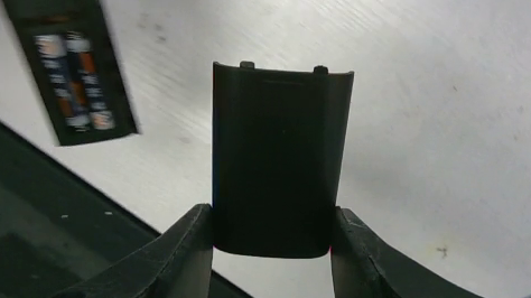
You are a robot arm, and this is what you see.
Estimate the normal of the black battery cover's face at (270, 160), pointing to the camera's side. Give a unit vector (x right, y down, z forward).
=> x=-0.13, y=0.29, z=-0.95
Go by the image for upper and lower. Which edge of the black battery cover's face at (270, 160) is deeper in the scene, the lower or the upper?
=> Lower
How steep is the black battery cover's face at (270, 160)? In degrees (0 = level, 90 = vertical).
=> 7 degrees
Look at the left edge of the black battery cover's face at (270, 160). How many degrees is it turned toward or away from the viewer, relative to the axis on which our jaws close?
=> 6 degrees away
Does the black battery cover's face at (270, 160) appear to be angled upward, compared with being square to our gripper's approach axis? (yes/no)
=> Yes
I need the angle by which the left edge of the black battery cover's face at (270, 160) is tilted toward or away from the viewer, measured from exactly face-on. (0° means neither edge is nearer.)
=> 7 degrees away
